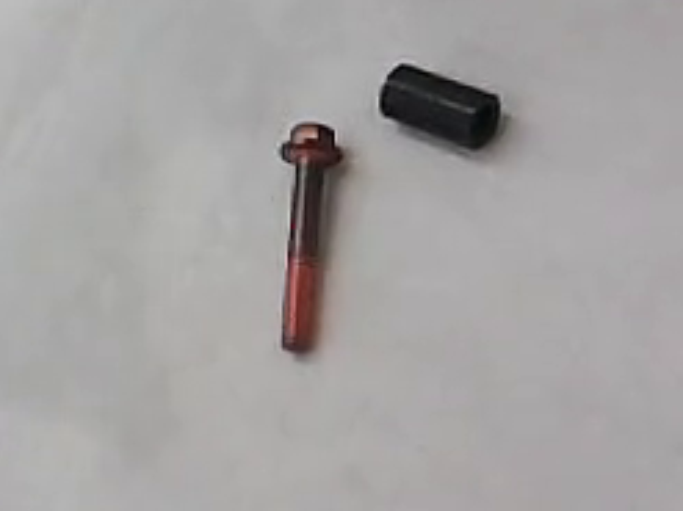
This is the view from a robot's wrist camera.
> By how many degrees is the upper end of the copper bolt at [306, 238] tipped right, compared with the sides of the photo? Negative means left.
4
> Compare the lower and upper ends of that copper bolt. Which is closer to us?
Lower.
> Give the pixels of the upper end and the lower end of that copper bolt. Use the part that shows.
[314, 122] and [298, 352]
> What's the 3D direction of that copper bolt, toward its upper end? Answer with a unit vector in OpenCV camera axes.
(0.05, -0.93, 0.35)
